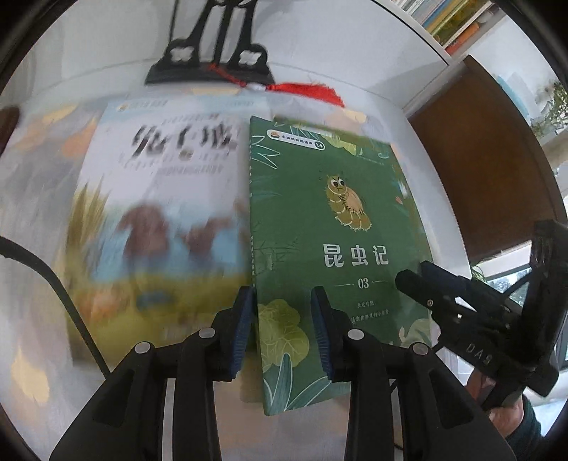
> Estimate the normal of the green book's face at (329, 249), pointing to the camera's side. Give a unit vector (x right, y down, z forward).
[0.35, -0.36, -0.86]
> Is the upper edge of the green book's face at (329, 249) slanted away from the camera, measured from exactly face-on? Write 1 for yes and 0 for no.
1
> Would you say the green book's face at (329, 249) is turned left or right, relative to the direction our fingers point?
Right.
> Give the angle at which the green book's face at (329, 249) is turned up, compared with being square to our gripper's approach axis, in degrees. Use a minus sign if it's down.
37
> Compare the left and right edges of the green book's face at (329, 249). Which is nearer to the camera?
Left.
